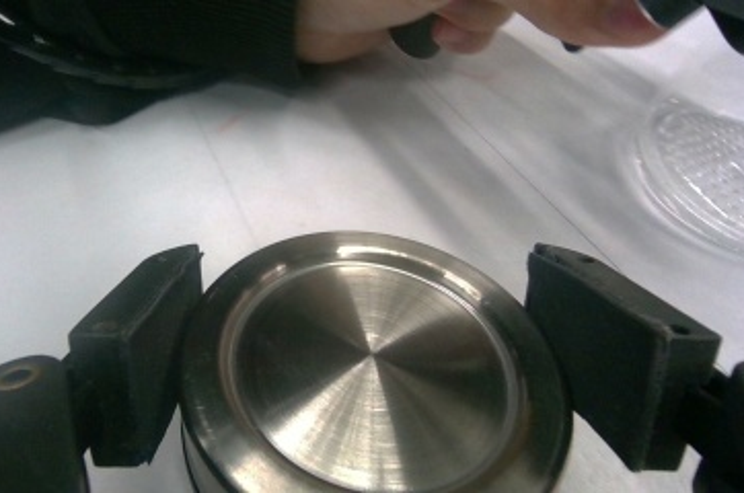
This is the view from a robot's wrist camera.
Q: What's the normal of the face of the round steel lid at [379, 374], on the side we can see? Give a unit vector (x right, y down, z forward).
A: x=0.13, y=-0.69, z=-0.71
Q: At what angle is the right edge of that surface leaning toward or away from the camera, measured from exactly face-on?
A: 9 degrees away from the camera.
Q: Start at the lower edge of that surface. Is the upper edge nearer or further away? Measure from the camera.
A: Further away.
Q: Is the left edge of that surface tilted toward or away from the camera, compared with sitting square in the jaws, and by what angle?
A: 2 degrees toward the camera.
